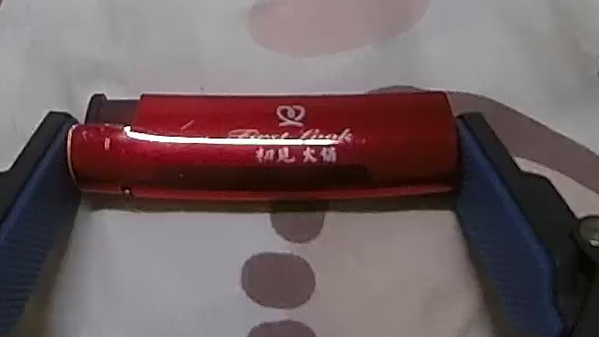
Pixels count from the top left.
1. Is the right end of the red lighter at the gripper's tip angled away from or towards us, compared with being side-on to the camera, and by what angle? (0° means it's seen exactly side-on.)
0 degrees
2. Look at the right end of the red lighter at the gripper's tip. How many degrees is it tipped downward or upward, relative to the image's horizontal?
0 degrees
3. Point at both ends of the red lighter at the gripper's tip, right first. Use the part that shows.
(x=460, y=144) and (x=66, y=144)
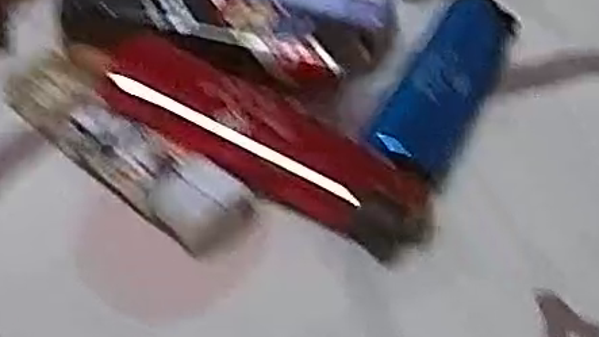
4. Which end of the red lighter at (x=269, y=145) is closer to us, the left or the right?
right
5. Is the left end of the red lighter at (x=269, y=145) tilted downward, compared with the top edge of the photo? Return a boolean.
false
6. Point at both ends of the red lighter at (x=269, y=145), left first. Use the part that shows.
(x=112, y=57) and (x=424, y=235)
